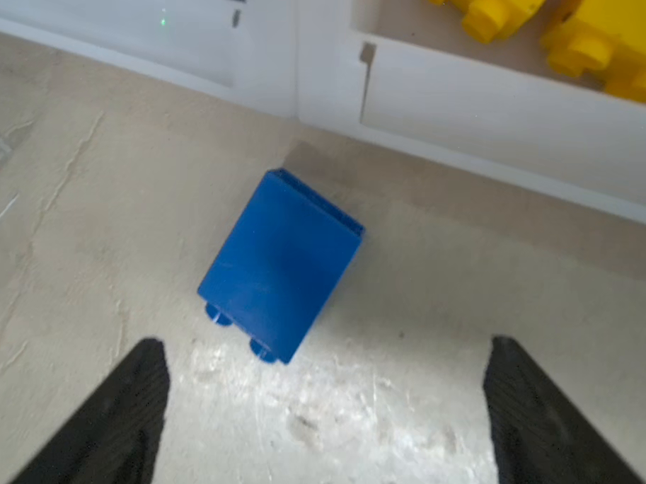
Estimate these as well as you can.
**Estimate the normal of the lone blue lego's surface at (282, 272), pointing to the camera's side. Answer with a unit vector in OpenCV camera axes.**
x=-0.14, y=0.20, z=-0.97

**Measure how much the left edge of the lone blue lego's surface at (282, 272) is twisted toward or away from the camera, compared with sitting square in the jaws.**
away from the camera by 8°

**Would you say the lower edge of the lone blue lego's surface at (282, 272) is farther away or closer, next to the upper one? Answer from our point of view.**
farther away

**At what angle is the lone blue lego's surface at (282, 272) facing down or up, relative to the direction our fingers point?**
up by 31°

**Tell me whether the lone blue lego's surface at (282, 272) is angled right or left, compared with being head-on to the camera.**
left

